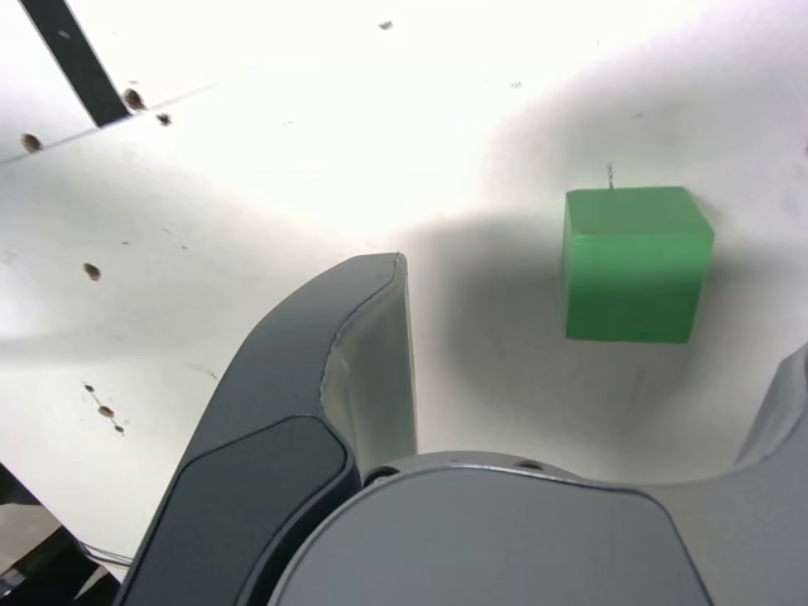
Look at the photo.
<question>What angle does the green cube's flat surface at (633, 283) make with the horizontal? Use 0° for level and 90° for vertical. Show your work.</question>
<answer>Normal (right, down, forward): [-0.27, 0.48, -0.84]
Up: [-0.22, 0.53, -0.82]
Result: 4°</answer>
